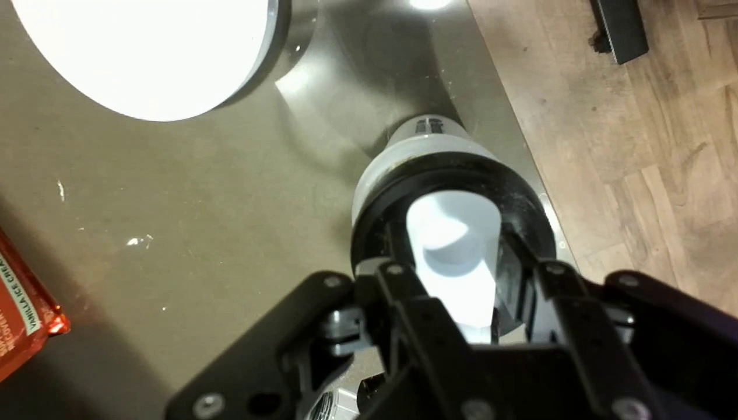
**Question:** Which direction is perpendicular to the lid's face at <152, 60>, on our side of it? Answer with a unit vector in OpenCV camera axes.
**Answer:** (-0.08, 0.38, -0.92)

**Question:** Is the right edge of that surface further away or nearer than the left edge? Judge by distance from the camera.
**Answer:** nearer

